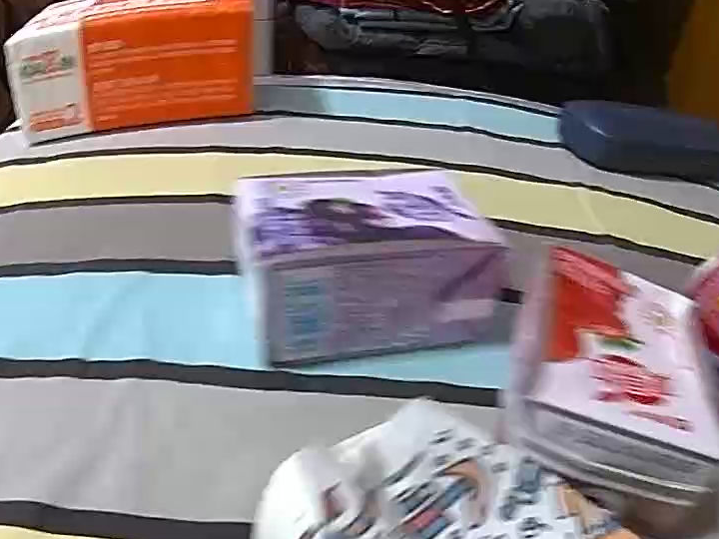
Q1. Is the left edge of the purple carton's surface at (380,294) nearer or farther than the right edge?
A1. nearer

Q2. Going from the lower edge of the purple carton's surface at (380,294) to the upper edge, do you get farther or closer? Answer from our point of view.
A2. closer

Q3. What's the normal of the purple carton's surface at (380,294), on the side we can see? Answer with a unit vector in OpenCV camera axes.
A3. (0.29, 0.51, -0.81)

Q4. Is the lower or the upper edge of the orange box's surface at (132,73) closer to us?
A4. upper

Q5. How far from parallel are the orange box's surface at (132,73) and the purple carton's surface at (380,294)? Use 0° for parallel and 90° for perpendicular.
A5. 9 degrees

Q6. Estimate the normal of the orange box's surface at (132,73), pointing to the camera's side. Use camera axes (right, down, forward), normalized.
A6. (0.15, 0.58, -0.80)

